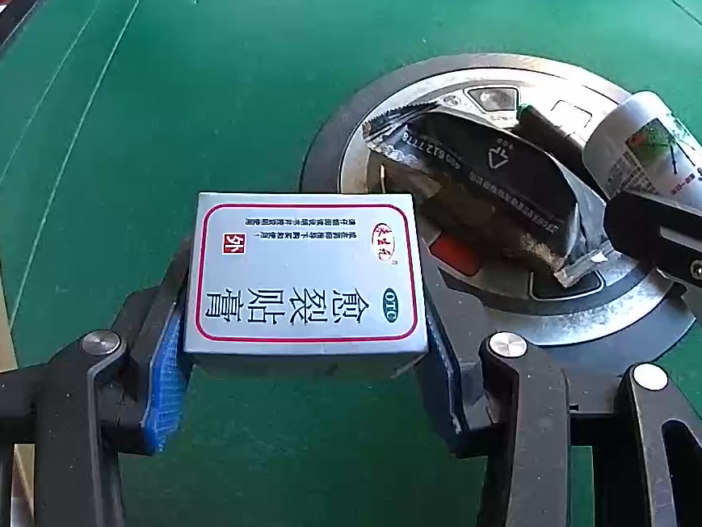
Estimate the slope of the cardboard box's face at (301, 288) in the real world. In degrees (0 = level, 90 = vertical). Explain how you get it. Normal (right, down, forward): (0.14, -0.34, -0.93)
Up: (-0.03, -0.57, -0.82)
Result: 17 degrees
